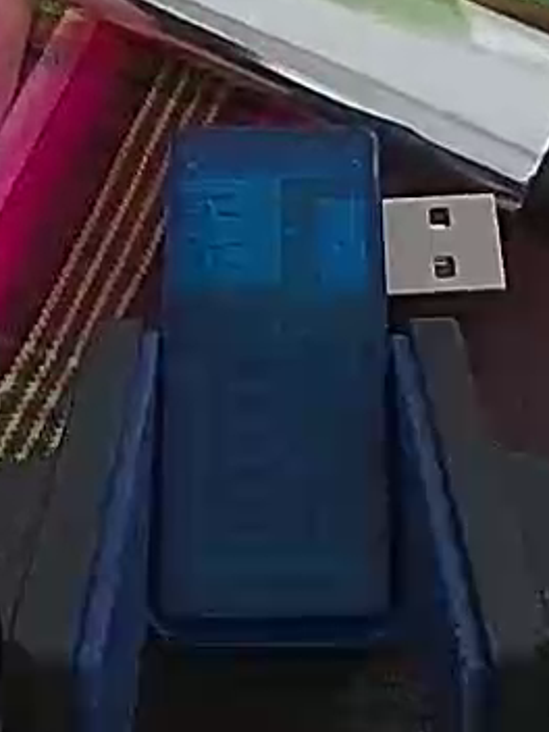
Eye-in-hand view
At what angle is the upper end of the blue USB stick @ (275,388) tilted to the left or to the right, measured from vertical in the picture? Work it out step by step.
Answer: Ends: upper (277,127); lower (273,648)
Result: 0°.
